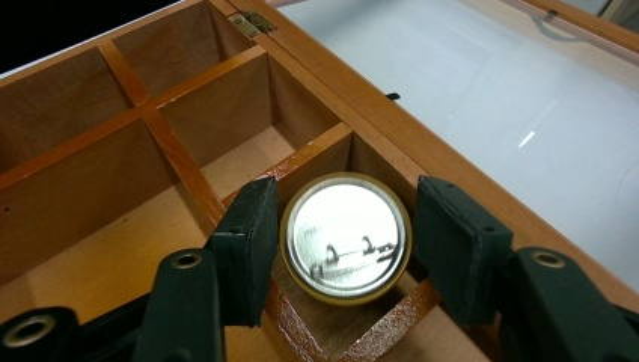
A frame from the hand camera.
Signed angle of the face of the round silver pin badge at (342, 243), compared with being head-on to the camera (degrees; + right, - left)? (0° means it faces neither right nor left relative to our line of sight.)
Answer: 4
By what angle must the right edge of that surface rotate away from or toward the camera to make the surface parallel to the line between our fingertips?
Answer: Turn it away from the camera by 1 deg
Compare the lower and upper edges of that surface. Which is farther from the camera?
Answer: The upper edge
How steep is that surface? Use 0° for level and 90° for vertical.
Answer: 8 deg
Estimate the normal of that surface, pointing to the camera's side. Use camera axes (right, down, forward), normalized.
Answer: (-0.01, -0.40, -0.92)
